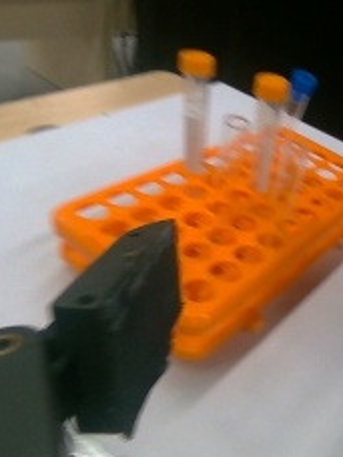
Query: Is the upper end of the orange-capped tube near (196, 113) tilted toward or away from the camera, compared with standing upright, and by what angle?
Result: 4° away
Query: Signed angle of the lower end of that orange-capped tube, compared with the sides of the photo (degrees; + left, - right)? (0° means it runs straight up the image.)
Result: 2
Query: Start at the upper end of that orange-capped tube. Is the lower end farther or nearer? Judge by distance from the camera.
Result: Farther
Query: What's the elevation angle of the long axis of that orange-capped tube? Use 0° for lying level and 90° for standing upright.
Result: 84°
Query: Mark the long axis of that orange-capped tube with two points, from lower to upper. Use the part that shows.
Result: (194, 173) and (197, 50)
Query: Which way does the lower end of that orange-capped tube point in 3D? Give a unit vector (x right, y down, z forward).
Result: x=0.00, y=0.82, z=0.57
